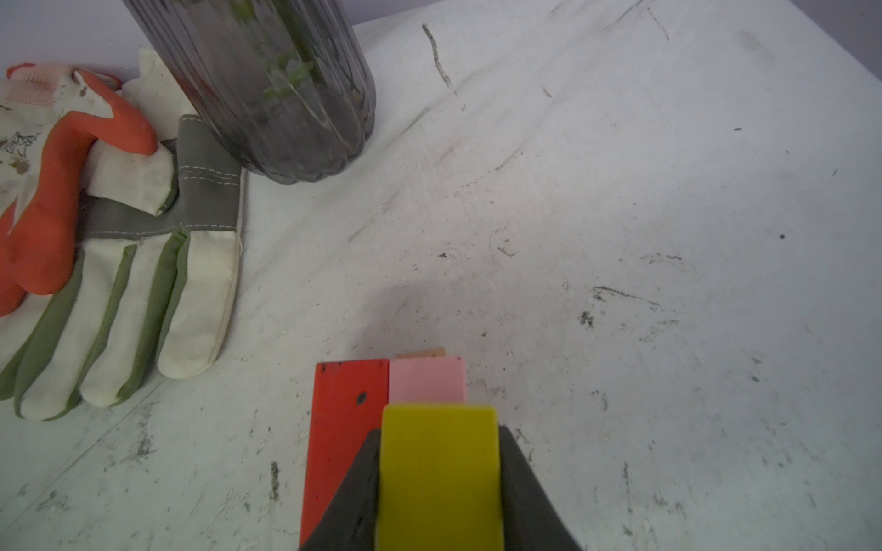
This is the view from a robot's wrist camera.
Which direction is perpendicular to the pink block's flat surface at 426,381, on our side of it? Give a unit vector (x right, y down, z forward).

x=-0.02, y=-0.35, z=-0.94

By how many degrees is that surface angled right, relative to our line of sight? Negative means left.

-4

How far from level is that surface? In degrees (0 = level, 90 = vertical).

1 degree

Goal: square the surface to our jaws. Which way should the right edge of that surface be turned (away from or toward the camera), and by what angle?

Turn it away from the camera by 2 degrees

